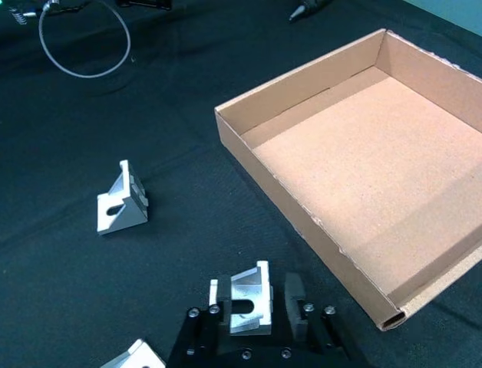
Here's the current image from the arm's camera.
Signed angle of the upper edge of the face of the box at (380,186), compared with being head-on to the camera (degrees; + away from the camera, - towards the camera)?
36
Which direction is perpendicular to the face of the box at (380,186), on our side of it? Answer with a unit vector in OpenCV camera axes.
[-0.06, -0.57, -0.82]
